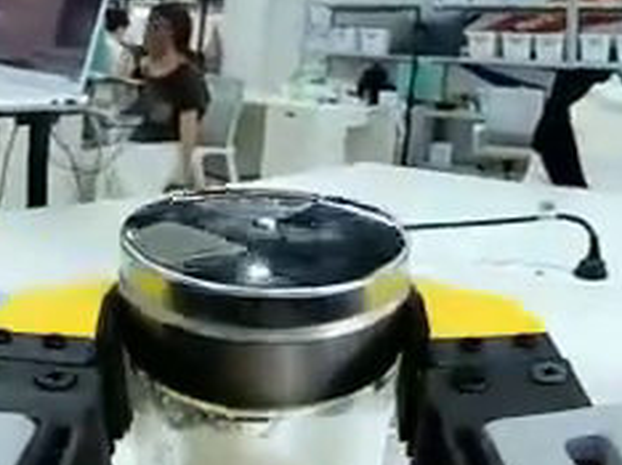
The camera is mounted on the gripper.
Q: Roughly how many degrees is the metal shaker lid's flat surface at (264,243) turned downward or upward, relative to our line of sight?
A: 64° upward
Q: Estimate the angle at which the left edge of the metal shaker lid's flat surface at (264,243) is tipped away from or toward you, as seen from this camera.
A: 4° toward me
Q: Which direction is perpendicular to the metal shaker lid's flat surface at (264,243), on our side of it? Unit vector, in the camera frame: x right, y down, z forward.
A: (0.05, -0.91, -0.42)
